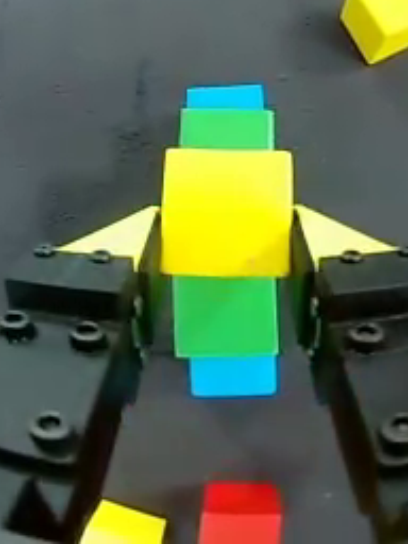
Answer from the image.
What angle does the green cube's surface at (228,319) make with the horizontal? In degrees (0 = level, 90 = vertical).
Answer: 1 deg
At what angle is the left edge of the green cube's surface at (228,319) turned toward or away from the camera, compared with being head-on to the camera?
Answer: 0 deg
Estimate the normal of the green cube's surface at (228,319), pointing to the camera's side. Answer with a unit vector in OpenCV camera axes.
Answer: x=-0.05, y=0.05, z=-1.00
